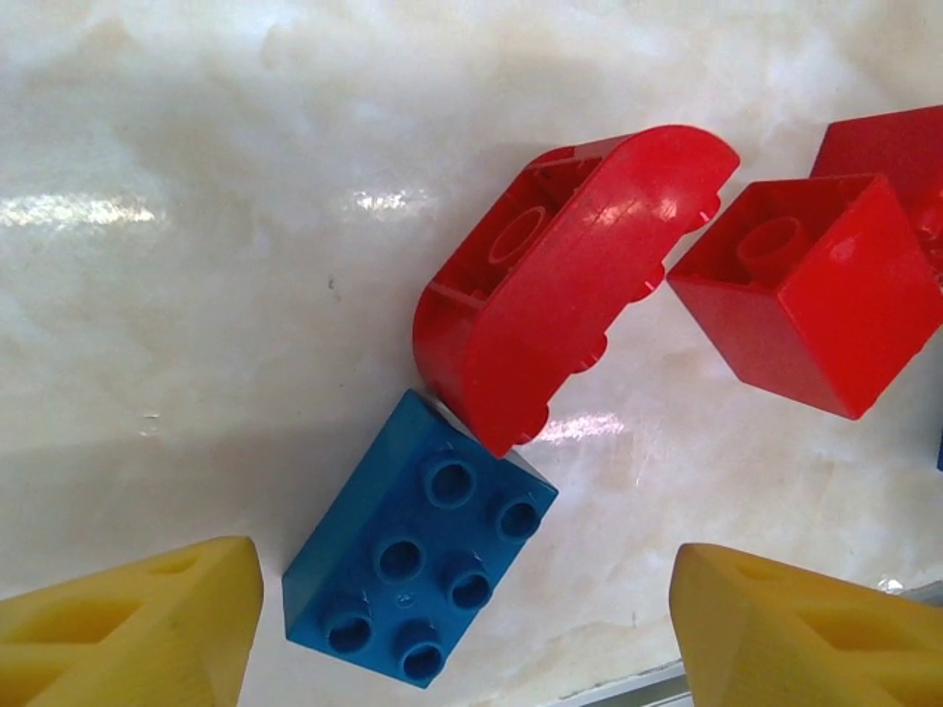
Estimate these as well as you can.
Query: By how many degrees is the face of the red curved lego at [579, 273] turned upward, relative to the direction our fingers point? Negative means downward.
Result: 11
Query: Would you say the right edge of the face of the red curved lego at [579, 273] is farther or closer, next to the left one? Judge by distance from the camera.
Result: Farther.
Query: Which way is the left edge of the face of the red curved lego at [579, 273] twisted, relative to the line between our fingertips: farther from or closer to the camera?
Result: Closer.
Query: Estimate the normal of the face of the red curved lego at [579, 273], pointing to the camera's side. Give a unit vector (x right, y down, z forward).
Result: [0.33, 0.23, -0.91]
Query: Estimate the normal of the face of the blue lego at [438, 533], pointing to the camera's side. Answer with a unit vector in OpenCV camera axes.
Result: [0.28, 0.21, -0.94]
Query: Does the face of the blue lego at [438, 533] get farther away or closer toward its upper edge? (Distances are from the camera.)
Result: Closer.
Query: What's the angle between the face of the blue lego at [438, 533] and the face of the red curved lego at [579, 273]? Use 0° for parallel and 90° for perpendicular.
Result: 3 deg.
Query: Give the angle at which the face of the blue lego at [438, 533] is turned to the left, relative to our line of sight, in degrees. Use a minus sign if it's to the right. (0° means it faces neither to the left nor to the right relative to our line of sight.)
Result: -15
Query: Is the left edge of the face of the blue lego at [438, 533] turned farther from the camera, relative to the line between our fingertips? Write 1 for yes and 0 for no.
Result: 0
